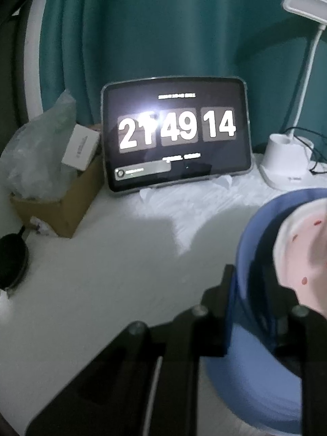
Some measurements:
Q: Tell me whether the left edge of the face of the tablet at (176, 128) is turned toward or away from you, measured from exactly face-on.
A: toward
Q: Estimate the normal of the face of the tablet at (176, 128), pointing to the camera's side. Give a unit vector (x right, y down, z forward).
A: x=0.09, y=0.21, z=-0.97
